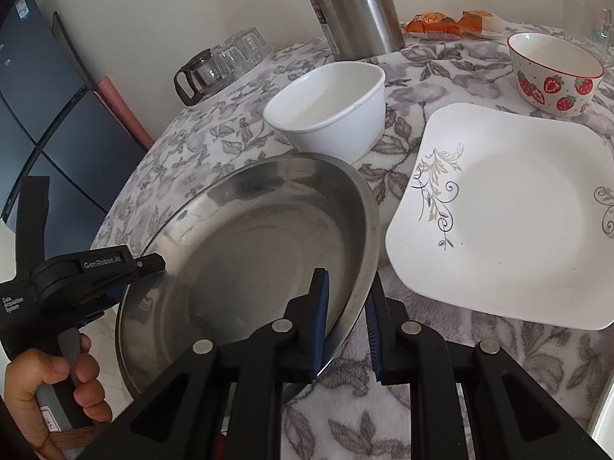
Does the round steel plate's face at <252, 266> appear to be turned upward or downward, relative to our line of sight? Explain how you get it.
Normal (right, down, forward): (-0.44, -0.51, -0.74)
Result: Up

